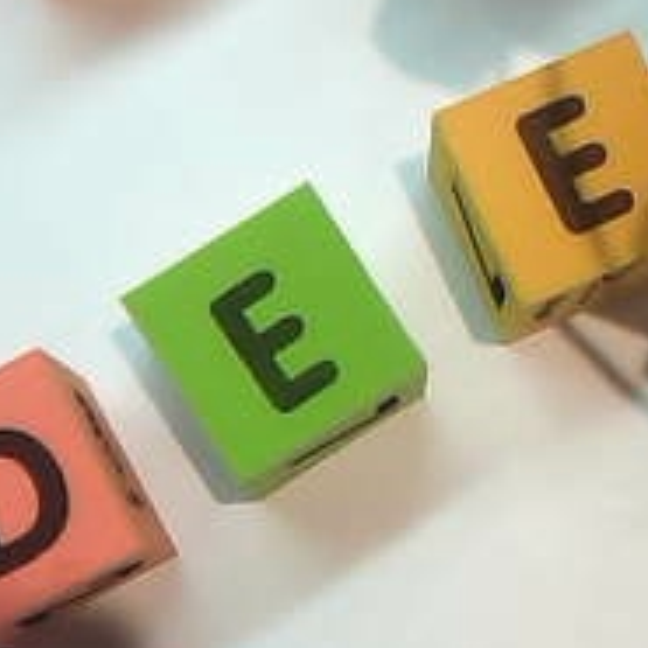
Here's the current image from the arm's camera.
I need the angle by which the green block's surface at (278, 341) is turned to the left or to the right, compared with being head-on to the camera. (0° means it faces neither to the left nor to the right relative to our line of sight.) 5 degrees left
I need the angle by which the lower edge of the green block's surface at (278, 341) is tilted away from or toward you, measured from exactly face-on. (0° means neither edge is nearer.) 11 degrees toward
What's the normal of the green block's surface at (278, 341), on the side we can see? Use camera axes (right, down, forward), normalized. (-0.05, -0.19, -0.98)
